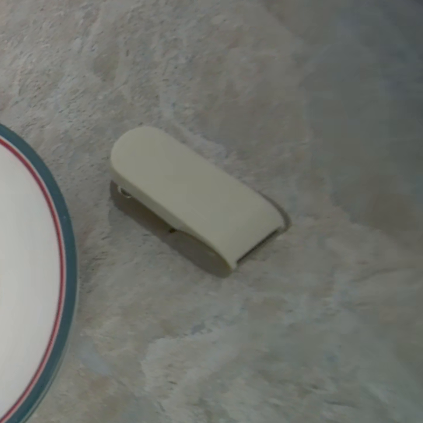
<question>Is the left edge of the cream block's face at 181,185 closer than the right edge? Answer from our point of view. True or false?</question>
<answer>True</answer>
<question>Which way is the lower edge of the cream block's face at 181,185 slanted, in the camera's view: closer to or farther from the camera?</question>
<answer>Closer</answer>
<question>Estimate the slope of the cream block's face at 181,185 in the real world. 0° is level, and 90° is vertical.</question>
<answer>11 degrees</answer>
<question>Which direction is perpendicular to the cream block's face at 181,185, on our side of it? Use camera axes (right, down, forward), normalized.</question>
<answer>x=0.18, y=-0.18, z=-0.97</answer>
